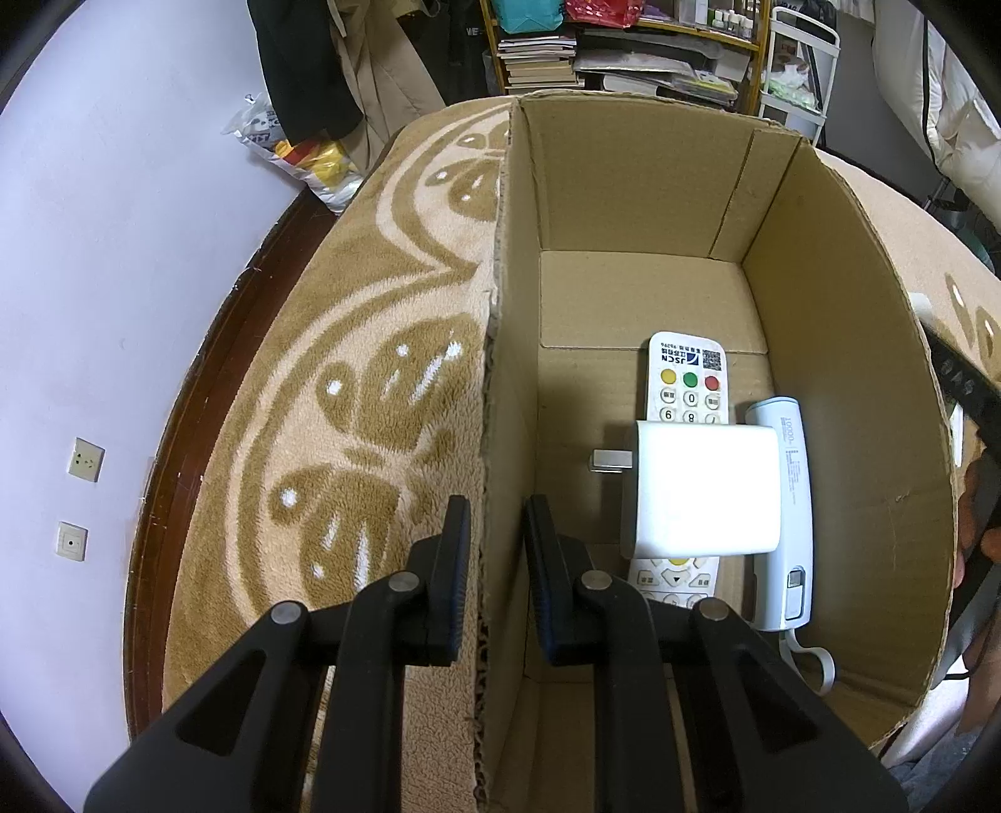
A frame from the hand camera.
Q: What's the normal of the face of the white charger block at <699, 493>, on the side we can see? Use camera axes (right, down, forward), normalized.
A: x=-0.06, y=-0.33, z=-0.94
